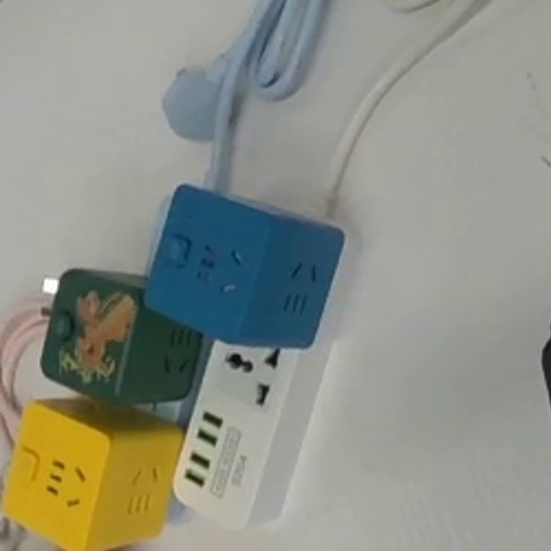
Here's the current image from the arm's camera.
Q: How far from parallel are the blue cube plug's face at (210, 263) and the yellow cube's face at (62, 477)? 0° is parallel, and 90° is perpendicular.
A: 6°.
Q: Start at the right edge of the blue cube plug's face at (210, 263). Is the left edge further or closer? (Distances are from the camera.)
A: Further.
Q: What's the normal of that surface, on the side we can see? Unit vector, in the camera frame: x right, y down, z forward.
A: x=-0.57, y=-0.13, z=-0.81
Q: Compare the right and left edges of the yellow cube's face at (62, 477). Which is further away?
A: The left edge.
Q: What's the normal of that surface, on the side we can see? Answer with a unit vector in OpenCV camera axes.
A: x=-0.50, y=-0.08, z=-0.86
